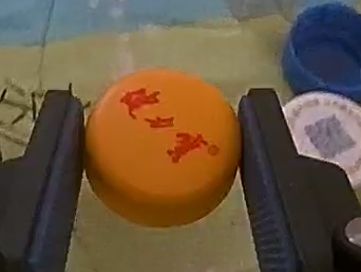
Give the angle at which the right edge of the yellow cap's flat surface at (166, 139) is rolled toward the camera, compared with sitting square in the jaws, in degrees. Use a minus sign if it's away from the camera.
2

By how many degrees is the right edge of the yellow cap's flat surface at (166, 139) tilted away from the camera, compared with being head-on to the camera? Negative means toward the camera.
-1

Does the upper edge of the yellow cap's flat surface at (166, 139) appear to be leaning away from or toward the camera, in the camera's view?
Away from the camera.

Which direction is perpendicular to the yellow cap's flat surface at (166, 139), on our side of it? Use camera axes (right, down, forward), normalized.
x=0.01, y=-0.36, z=-0.93

